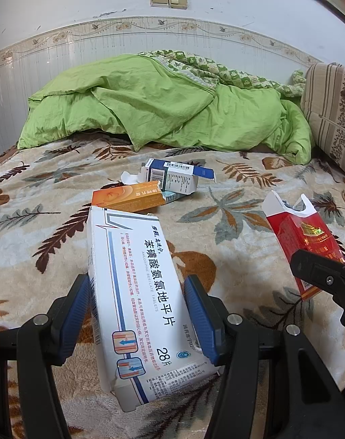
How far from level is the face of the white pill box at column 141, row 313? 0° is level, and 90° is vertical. 21°
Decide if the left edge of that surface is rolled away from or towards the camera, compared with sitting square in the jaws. towards
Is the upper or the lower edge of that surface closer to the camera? lower
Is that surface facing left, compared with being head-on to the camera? no
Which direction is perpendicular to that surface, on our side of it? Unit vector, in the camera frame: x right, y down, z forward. [0.40, -0.68, -0.61]
